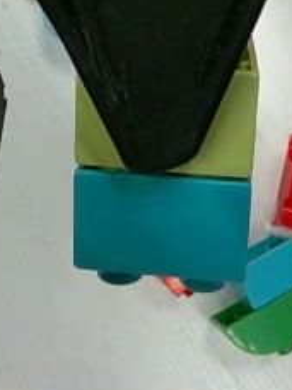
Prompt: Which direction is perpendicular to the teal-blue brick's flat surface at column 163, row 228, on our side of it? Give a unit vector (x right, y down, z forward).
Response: x=-0.16, y=0.37, z=-0.91

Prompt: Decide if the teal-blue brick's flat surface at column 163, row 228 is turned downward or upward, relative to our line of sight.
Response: down

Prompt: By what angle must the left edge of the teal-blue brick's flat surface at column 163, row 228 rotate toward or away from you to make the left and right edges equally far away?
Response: turn it toward me by 8°

